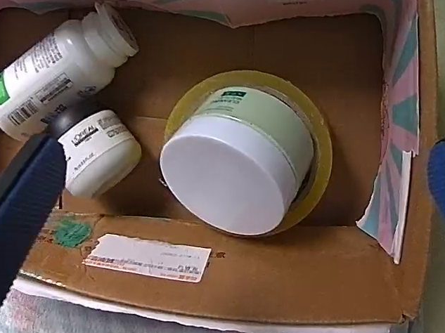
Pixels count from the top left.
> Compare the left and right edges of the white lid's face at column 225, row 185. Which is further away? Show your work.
Normal (right, down, forward): x=-0.44, y=0.61, z=-0.66
Result: The left edge.
